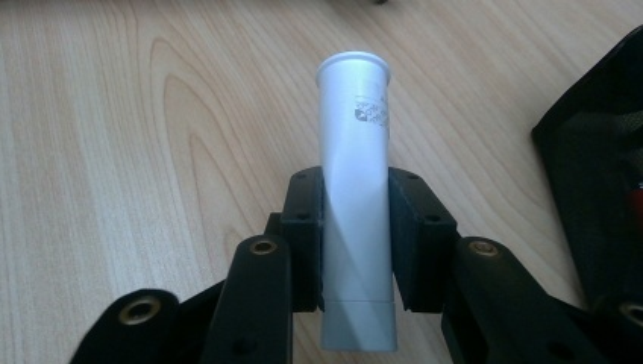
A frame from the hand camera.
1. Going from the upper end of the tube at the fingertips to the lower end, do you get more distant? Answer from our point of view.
no
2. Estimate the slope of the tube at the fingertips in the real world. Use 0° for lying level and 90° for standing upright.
9°
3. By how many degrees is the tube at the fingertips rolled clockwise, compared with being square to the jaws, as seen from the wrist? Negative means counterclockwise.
5
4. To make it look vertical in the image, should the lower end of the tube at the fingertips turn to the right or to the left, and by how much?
turn it 2° right
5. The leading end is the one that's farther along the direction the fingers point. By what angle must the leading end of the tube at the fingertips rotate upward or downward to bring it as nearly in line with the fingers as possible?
turn it 54° down
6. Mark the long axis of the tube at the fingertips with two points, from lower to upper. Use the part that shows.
column 355, row 351 and column 366, row 51
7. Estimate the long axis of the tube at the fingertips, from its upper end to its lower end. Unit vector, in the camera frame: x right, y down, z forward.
(-0.07, 0.95, -0.30)
